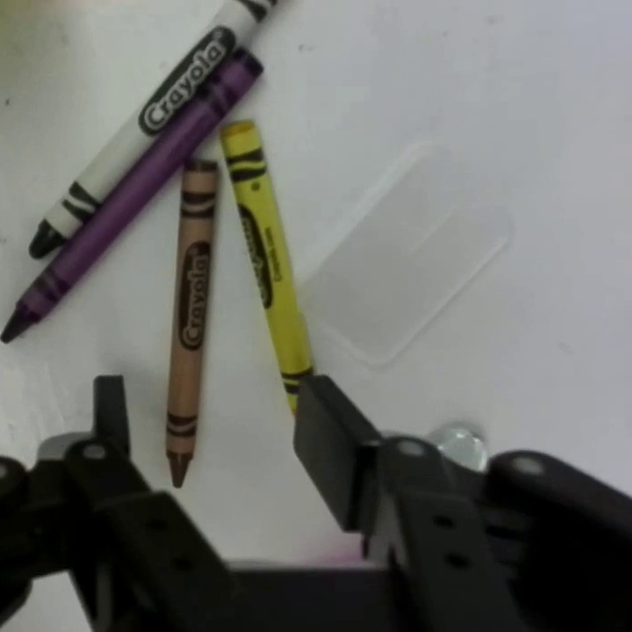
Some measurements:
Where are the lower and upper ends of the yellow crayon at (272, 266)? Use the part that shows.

(307, 410) and (235, 121)

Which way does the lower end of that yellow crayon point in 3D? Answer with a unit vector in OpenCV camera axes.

x=0.20, y=0.90, z=0.38

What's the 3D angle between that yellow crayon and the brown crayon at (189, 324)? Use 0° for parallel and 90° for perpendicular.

19°

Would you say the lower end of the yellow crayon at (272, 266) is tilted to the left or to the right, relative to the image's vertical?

to the right

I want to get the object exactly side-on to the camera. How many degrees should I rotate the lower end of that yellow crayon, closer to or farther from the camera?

turn it 18° closer to the camera

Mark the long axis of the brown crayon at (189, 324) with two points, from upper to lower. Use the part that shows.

(201, 159) and (178, 488)

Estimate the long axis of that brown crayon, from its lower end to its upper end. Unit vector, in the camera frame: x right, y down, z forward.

x=0.12, y=-0.95, z=-0.28

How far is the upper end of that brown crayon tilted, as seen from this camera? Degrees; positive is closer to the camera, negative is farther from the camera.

19

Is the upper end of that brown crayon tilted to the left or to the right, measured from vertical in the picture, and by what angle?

4° to the right

